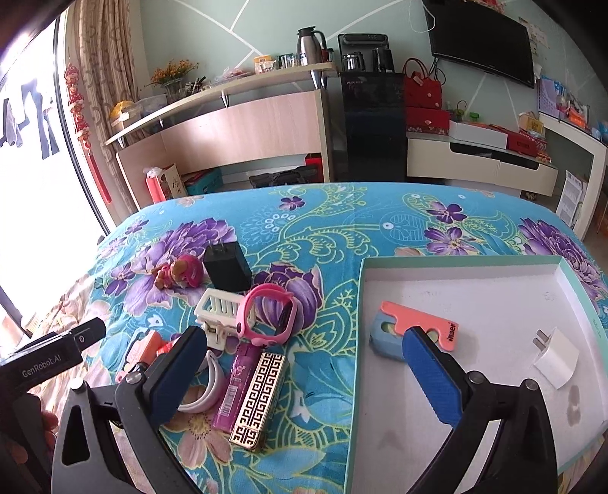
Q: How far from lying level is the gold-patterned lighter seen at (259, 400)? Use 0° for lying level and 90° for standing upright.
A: 2°
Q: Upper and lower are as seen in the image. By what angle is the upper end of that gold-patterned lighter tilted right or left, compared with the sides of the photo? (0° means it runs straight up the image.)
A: right by 19°
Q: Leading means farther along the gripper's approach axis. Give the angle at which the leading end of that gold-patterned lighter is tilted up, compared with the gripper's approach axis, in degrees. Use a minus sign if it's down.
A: 26
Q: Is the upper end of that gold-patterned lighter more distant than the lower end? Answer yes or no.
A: yes
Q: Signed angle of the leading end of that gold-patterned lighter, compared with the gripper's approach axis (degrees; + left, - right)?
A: -15
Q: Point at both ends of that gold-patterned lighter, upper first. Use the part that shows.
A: (276, 351) and (243, 448)
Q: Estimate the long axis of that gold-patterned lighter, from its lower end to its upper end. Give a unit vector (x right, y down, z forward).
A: (0.22, -0.59, 0.77)
